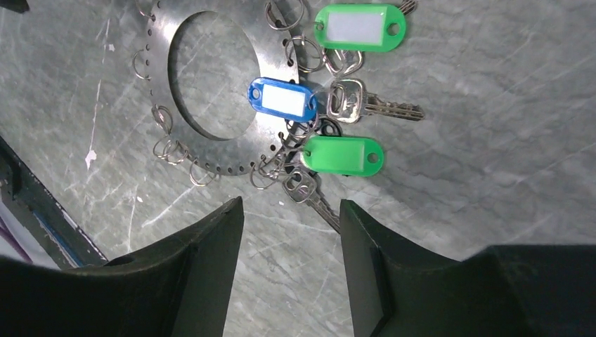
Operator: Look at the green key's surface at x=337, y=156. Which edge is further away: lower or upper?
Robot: lower
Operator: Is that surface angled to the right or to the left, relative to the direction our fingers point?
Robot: left
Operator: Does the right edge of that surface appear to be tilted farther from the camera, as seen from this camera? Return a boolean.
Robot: false
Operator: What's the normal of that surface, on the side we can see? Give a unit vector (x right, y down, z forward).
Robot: x=-0.45, y=0.18, z=-0.87
